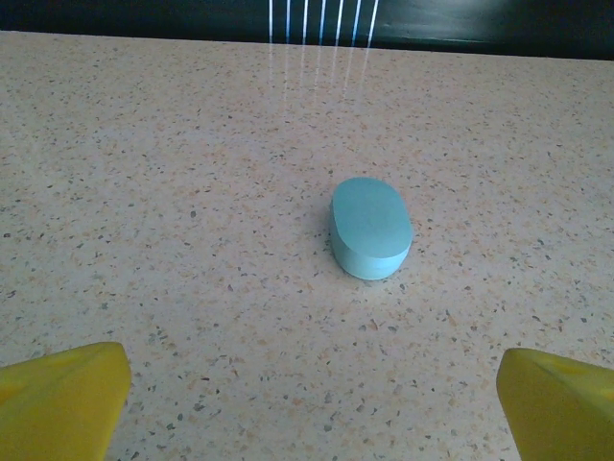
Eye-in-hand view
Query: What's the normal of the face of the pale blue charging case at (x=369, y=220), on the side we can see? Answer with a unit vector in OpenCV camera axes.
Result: (0.04, -0.66, -0.75)
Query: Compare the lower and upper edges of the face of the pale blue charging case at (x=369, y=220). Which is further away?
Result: Upper.
